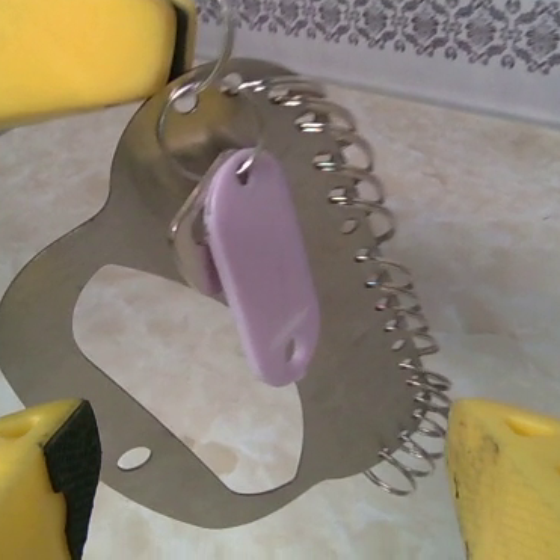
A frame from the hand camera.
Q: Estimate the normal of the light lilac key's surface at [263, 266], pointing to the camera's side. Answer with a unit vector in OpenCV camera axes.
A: (0.73, 0.22, -0.65)
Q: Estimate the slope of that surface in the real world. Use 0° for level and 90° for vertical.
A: 79 deg.
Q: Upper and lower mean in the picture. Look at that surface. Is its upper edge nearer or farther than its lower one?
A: Nearer.
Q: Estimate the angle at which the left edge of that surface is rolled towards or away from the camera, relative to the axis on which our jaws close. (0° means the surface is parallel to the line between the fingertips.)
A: Towards the camera by 45 deg.
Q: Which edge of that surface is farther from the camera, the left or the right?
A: The right edge.
